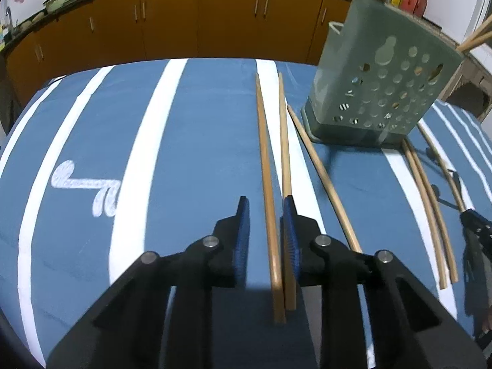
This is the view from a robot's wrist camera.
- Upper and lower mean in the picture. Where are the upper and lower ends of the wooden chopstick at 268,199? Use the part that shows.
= 257,73 and 280,323
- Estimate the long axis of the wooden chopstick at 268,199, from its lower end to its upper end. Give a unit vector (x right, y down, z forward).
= x=-0.02, y=-0.86, z=0.51
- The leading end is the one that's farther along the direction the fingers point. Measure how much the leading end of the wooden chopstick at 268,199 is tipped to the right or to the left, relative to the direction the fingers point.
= To the left by 5°.
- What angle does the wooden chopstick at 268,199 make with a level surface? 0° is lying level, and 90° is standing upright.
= 1°.
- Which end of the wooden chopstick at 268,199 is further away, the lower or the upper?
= The upper end.
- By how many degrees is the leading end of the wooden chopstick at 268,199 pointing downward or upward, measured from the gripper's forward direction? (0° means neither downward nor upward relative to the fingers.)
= Upward by 35°.
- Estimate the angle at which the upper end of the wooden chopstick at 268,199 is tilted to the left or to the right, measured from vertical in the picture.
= To the left by 5°.
